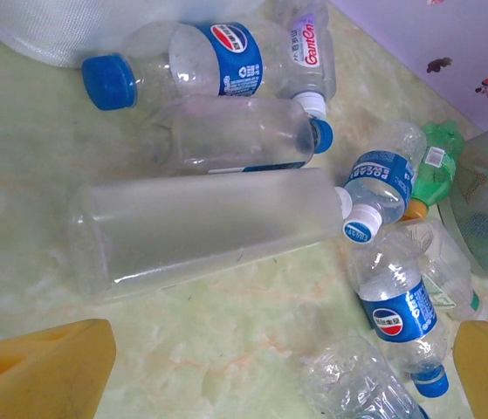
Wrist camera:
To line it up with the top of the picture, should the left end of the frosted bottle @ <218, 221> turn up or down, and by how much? turn it up by 11°
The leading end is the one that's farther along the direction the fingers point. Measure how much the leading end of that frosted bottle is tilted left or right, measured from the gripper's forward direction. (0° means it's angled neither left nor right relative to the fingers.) right by 47°
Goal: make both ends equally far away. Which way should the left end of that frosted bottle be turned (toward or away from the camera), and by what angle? turn it away from the camera by 38°
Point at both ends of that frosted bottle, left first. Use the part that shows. <70, 250> and <348, 196>
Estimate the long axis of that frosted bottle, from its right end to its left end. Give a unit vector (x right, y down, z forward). [-0.79, 0.14, -0.60]
